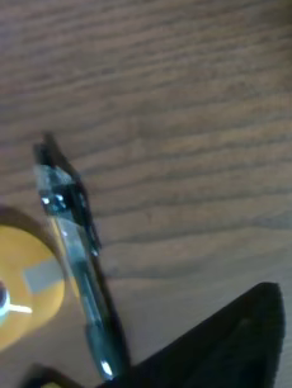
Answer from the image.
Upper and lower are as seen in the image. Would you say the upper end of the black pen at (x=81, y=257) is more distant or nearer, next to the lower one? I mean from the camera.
nearer
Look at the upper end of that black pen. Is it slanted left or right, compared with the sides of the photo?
left
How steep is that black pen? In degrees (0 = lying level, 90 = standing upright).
0°
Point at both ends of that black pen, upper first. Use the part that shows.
(x=45, y=138) and (x=116, y=376)
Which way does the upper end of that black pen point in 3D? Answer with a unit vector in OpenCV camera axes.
[-0.23, -0.97, -0.11]
